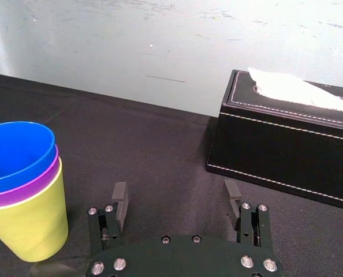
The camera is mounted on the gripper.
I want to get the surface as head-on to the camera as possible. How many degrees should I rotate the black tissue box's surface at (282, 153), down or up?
turn it 36 deg up
